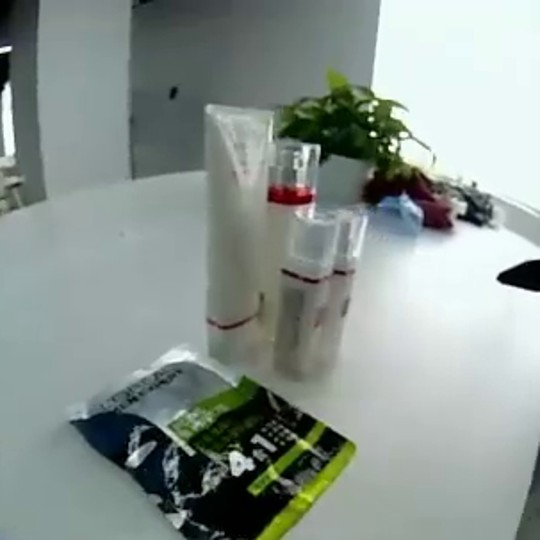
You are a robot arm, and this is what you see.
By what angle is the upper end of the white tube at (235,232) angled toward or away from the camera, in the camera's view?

Toward the camera by 17°.

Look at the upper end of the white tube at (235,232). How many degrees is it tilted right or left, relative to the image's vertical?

Right by 1°.

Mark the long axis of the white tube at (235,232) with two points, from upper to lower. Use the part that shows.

(237,105) and (233,362)

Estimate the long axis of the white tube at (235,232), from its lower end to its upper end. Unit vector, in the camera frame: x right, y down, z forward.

[0.07, -0.94, -0.34]

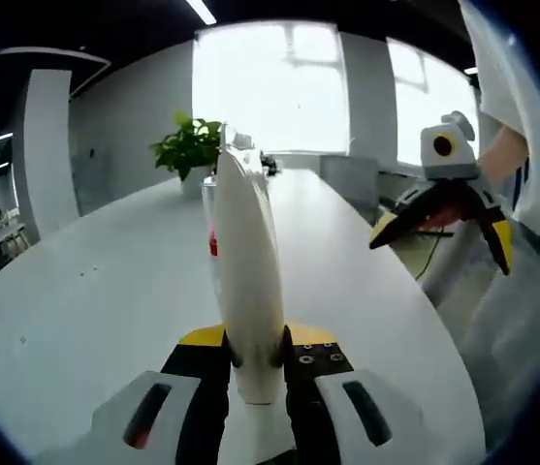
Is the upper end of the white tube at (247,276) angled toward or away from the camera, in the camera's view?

Toward the camera.

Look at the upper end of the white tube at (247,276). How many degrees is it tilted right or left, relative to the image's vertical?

Left by 7°.

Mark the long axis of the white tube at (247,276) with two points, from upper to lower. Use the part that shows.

(233,146) and (262,404)

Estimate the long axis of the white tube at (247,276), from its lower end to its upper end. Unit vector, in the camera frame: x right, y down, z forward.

[-0.08, -0.98, -0.19]

